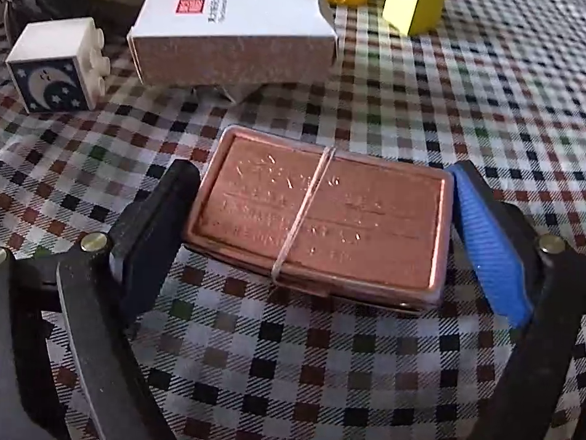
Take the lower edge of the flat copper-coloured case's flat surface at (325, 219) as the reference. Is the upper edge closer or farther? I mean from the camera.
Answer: farther
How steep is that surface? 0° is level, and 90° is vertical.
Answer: 11 deg
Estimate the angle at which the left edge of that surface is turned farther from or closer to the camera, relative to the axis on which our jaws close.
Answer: 0 deg
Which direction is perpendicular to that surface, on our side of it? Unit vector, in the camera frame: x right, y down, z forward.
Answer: x=-0.05, y=-0.34, z=-0.94
